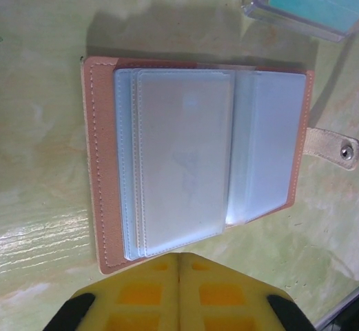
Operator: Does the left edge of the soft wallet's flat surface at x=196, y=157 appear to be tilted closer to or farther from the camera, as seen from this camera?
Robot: Closer
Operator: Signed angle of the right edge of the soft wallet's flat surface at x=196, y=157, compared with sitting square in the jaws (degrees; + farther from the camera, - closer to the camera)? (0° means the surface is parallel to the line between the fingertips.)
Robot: 32
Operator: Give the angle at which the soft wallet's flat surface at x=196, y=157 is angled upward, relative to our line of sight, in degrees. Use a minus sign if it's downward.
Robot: -16
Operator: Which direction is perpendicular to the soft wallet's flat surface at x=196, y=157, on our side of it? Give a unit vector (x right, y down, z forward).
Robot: (0.52, 0.25, -0.81)
